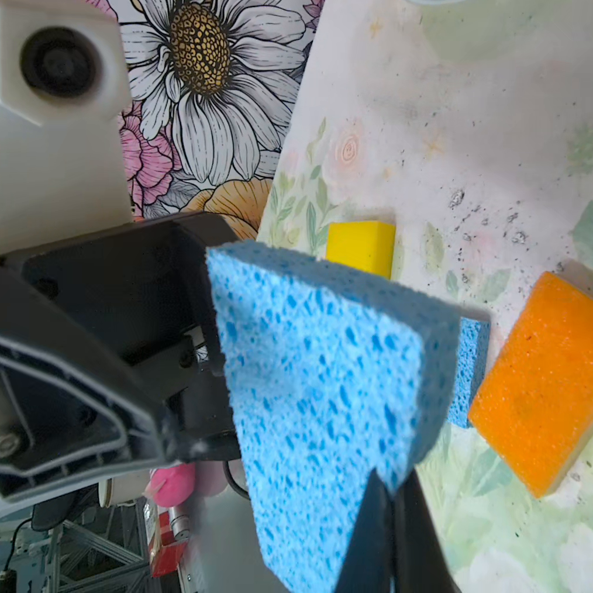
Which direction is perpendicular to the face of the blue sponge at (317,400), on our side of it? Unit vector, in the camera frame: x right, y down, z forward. x=-0.70, y=0.30, z=-0.65
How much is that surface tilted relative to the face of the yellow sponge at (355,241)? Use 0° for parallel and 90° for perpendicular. 25°
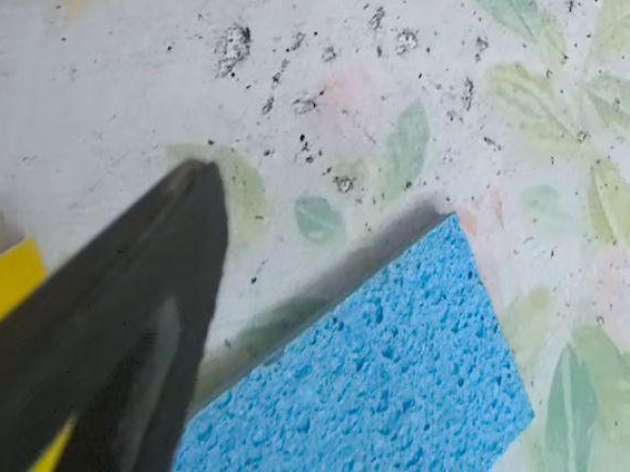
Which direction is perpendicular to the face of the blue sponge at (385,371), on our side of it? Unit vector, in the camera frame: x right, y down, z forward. x=0.29, y=0.03, z=-0.96
